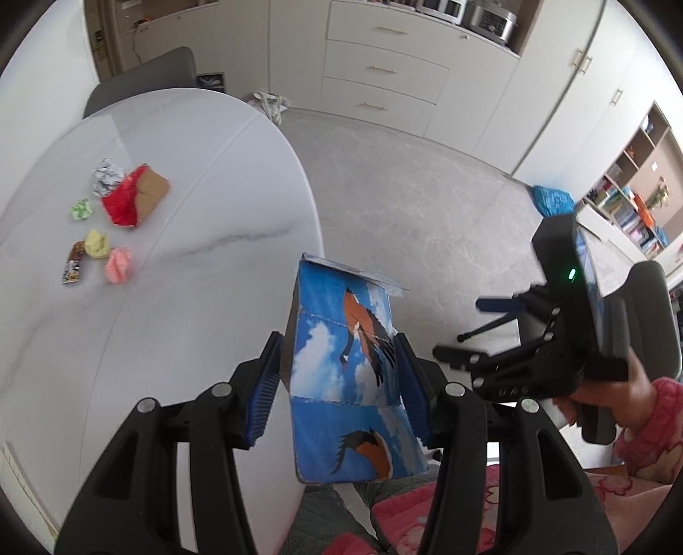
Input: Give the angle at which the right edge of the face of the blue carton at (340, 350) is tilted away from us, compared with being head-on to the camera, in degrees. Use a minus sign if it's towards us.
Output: 28
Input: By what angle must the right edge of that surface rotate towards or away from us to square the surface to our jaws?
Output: turn it 25° towards us
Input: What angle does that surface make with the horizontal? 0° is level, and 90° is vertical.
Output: 20°
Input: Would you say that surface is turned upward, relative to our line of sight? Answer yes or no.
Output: yes
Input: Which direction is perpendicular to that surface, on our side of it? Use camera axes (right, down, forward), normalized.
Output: x=0.45, y=-0.50, z=-0.74
